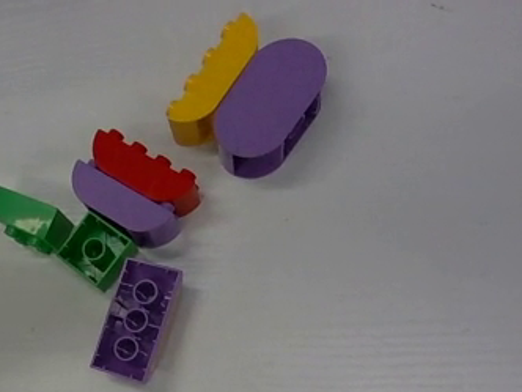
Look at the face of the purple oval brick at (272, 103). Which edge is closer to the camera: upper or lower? the lower edge
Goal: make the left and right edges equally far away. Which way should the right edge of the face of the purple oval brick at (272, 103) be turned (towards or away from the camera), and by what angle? turn it away from the camera by 1°
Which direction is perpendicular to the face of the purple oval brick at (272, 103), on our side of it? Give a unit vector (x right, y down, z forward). [-0.01, -0.33, -0.94]
